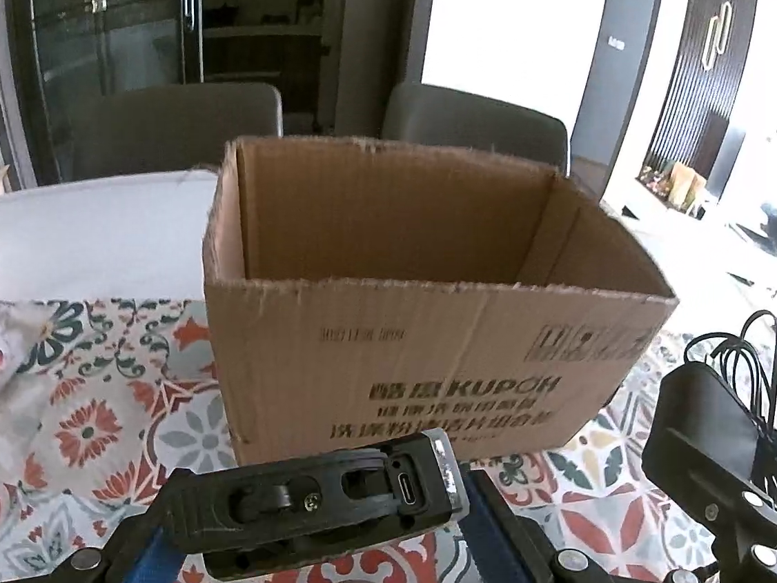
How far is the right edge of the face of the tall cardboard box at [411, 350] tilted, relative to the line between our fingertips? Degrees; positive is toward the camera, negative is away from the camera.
-5
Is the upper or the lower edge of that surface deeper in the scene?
The lower edge
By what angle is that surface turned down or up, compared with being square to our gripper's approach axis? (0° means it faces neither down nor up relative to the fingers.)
Down by 35 degrees
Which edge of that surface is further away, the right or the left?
The right edge
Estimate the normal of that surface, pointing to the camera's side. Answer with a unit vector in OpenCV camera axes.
x=0.18, y=0.65, z=-0.74
